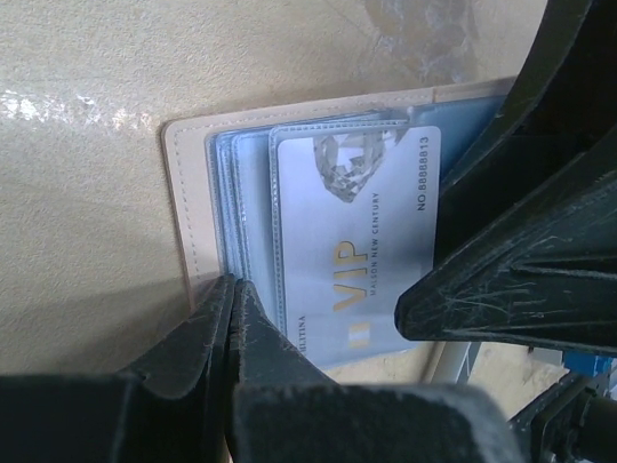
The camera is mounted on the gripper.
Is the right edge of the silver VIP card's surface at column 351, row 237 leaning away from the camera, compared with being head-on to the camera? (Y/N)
Y
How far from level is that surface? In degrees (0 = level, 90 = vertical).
31°
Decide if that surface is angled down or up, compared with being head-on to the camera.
Down
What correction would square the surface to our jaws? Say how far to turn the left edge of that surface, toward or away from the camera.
Turn it 8° away from the camera
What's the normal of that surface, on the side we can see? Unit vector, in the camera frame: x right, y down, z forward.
x=0.25, y=0.38, z=-0.89
